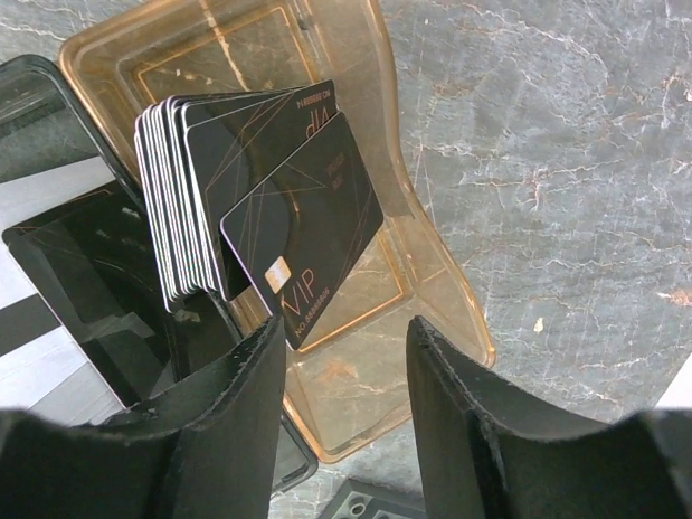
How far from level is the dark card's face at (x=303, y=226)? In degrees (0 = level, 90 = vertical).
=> 46 degrees.
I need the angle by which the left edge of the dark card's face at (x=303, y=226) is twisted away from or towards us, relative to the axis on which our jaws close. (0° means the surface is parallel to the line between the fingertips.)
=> Towards us by 60 degrees.
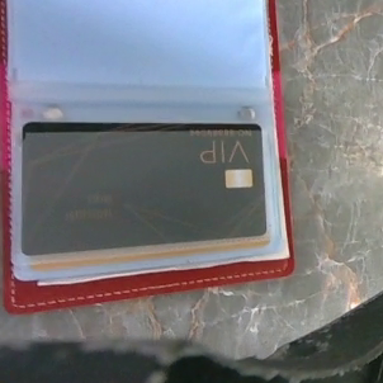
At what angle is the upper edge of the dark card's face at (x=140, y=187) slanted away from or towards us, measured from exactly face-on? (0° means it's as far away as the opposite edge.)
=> Away from us by 7 degrees.
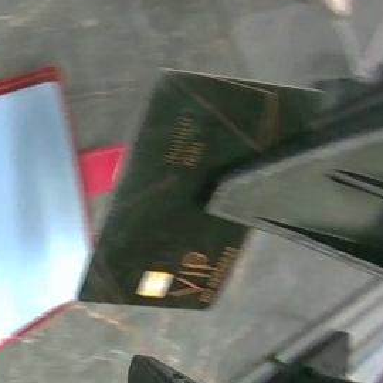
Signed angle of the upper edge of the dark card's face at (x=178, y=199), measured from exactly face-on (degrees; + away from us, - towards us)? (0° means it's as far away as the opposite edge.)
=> -30
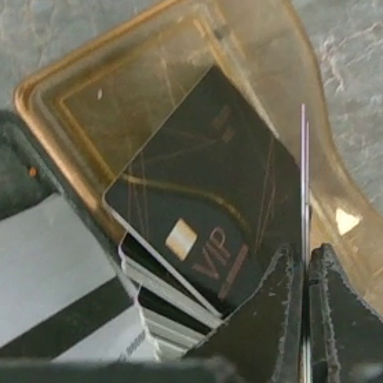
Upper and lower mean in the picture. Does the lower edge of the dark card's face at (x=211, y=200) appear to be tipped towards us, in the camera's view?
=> Yes.
